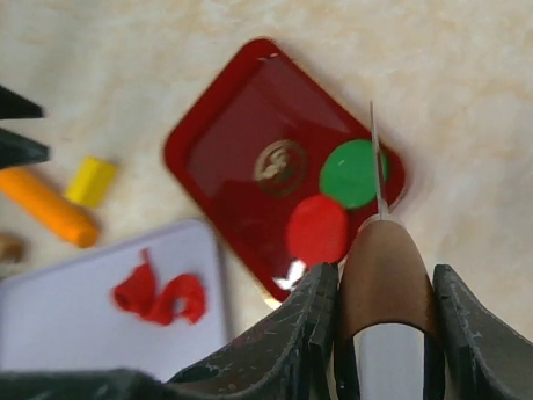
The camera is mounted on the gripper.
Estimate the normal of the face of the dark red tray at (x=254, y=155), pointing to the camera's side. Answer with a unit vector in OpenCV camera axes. x=-0.56, y=-0.23, z=-0.80
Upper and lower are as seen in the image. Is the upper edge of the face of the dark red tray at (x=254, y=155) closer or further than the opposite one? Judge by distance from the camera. further
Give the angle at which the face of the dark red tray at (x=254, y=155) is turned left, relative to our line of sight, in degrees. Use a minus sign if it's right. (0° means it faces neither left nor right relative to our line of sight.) 37
